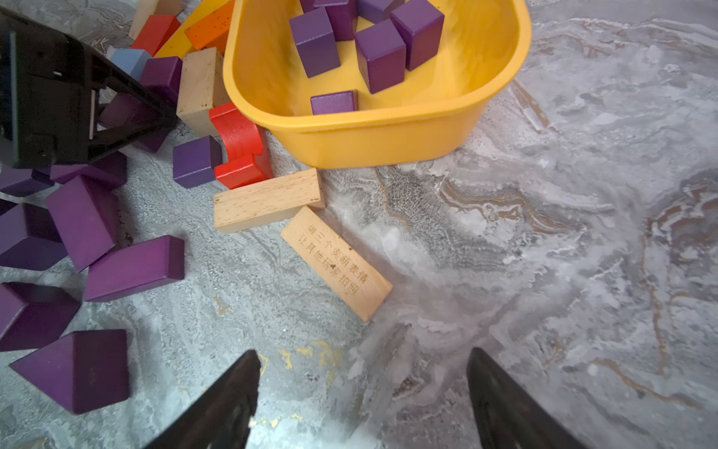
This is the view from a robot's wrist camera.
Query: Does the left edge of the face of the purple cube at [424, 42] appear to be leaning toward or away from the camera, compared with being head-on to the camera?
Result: toward the camera
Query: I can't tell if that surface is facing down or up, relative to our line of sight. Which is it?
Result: down
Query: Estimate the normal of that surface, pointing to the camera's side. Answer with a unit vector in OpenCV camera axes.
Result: x=0.54, y=0.77, z=-0.33
